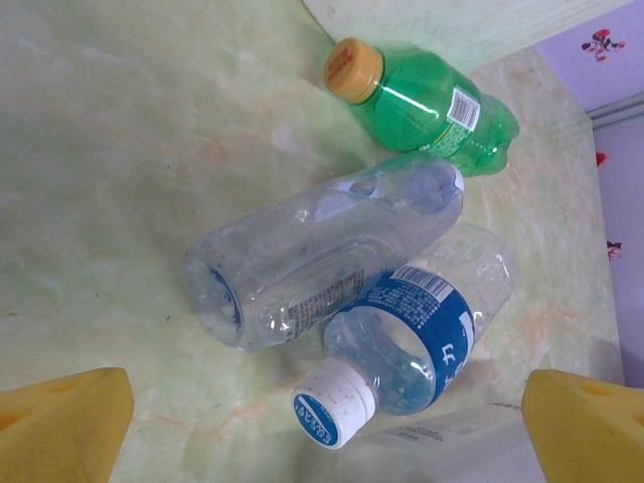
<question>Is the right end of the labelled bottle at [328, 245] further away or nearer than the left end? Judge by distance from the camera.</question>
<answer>Further away.</answer>
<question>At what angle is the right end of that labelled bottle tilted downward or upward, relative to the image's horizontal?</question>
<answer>31 degrees upward.</answer>
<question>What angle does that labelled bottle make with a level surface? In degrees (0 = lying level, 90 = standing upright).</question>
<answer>1 degree.</answer>
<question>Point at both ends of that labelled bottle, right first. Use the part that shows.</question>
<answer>[456, 168] and [200, 321]</answer>
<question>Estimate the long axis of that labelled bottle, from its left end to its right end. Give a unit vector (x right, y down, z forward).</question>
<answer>x=0.66, y=-0.38, z=0.64</answer>
